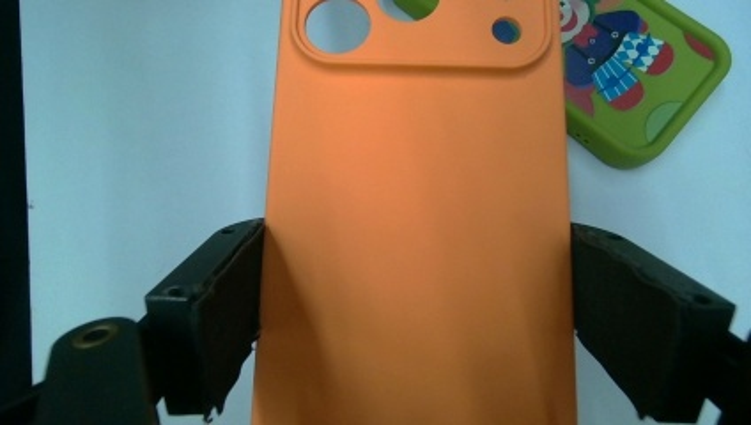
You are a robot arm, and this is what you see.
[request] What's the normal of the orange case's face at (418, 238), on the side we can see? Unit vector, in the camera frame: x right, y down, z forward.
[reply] (-0.02, -0.14, -0.99)
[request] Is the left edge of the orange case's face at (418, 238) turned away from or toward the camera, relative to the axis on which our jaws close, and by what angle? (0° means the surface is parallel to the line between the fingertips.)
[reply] 1 degree away
